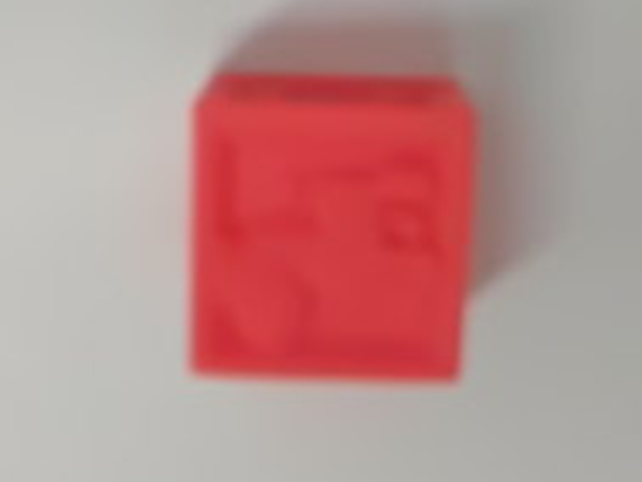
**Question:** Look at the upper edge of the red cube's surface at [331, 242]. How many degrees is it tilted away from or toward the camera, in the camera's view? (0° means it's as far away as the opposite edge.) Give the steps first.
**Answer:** Normal (right, down, forward): (-0.02, 0.16, -0.99)
Result: 9° toward the camera

